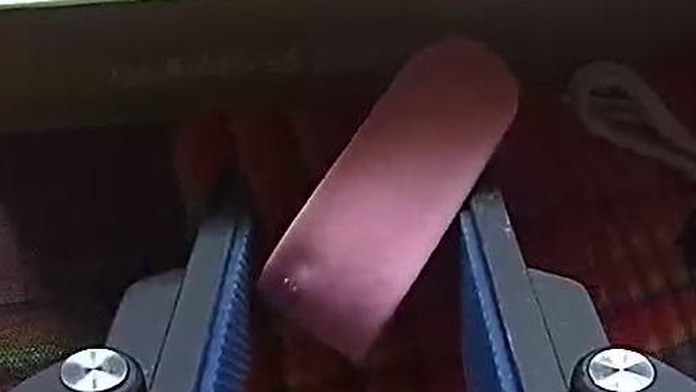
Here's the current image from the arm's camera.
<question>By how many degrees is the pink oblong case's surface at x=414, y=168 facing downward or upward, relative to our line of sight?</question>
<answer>Up by 22°.</answer>
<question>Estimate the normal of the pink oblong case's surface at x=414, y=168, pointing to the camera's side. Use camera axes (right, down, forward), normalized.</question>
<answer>(0.12, -0.34, -0.93)</answer>
